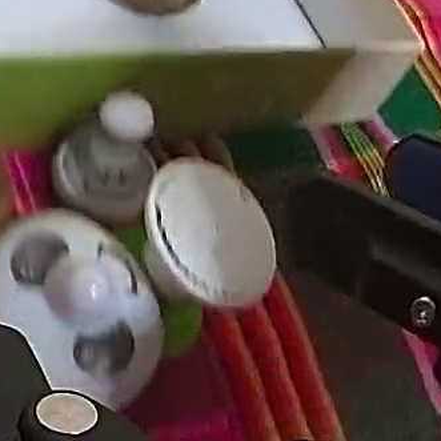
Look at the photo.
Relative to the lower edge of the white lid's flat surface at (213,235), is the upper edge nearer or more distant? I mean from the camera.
More distant
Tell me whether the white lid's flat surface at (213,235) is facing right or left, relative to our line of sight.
Right
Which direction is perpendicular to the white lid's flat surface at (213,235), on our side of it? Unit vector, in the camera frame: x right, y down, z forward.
(0.54, -0.49, -0.68)
